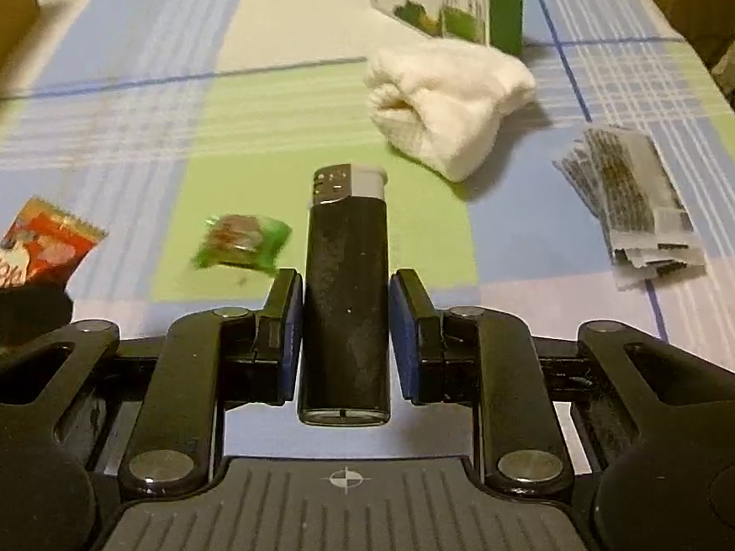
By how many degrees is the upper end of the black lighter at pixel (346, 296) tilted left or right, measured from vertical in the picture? Right by 3°.
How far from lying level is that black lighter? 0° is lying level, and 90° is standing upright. 1°.
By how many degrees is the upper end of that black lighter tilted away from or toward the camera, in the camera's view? Away by 33°.
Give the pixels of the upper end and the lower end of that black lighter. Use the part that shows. (353, 164) and (339, 426)
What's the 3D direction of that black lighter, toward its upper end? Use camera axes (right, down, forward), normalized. x=0.02, y=-0.83, z=0.55
